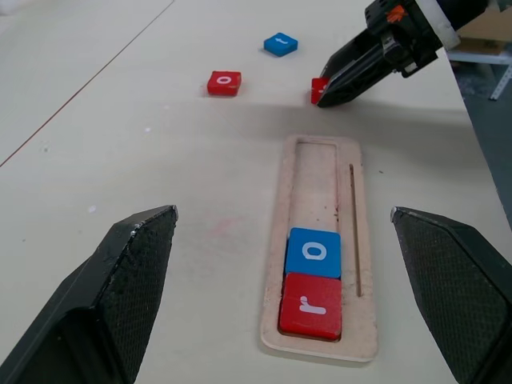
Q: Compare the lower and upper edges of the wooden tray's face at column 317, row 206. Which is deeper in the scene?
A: The upper edge.
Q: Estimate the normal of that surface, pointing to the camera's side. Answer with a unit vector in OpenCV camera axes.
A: [0.00, -0.65, -0.76]
